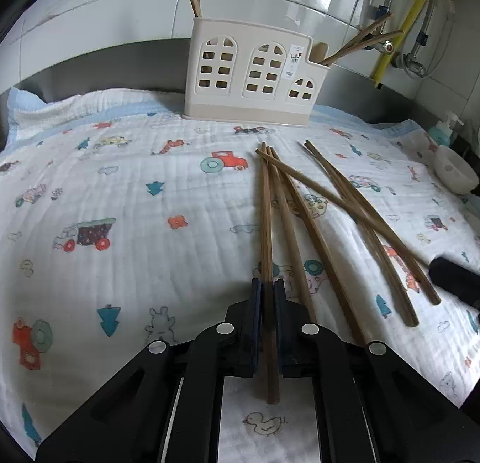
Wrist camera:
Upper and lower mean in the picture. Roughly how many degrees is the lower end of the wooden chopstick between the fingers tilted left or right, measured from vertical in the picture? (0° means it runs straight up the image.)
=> Right by 2°
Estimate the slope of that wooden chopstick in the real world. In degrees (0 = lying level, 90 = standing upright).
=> 2°
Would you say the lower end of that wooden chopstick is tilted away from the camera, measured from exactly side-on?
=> Nope
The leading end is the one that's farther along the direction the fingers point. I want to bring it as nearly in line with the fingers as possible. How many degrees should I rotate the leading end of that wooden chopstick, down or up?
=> Turn it down by 37°
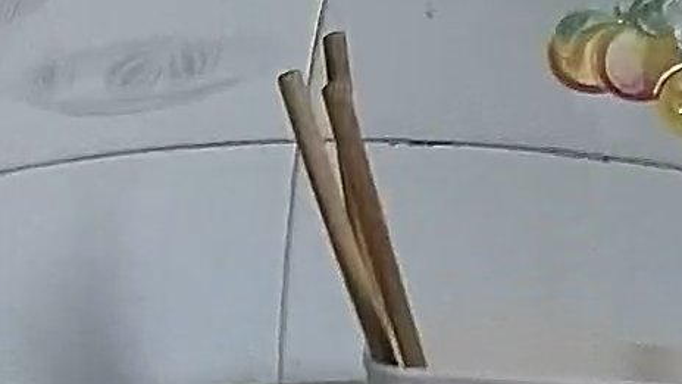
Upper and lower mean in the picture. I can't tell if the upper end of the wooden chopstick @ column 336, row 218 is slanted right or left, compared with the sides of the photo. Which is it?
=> Left
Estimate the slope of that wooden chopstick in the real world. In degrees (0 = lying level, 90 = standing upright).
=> 66°
